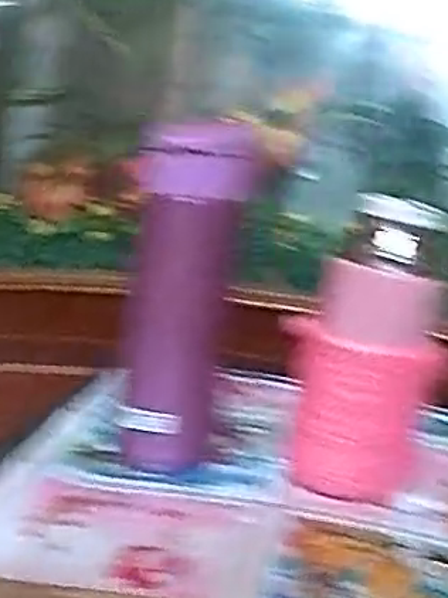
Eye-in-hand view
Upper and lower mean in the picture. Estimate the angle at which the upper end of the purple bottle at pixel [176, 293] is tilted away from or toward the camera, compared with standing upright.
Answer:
0°
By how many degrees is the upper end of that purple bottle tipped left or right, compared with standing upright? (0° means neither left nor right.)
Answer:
left by 2°
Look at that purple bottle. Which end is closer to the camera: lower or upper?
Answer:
upper
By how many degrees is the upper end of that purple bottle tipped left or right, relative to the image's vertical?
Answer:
right by 6°
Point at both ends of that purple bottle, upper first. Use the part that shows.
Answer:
[198, 116] and [160, 473]
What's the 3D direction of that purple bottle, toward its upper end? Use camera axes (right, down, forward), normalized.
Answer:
[0.10, -0.98, -0.15]
